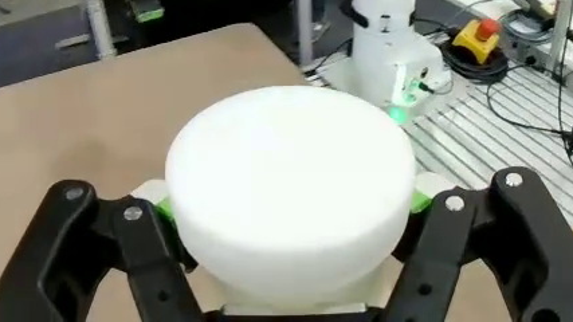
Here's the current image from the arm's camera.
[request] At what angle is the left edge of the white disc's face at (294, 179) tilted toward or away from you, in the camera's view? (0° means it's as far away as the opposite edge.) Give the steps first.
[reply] Normal (right, down, forward): (-0.06, -0.72, -0.69)
Result: Away by 4°
